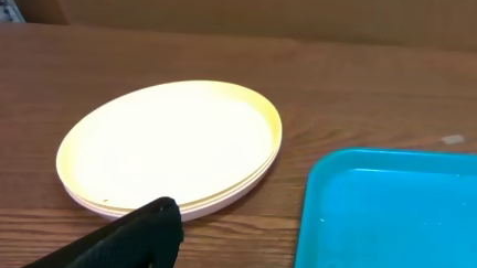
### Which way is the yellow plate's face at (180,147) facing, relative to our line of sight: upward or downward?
up

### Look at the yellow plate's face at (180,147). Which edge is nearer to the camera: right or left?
right

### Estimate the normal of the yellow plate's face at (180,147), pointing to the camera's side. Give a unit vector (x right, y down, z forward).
[-0.12, -0.75, -0.65]

